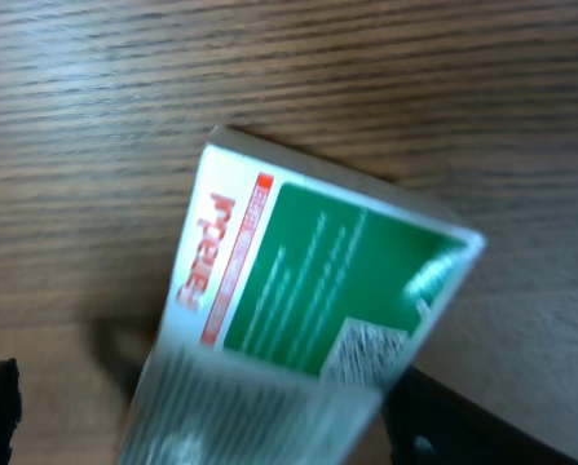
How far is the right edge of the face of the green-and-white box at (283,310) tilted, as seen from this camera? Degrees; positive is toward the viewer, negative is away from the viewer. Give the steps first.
Normal (right, down, forward): [0.06, 0.28, -0.96]
Result: -3
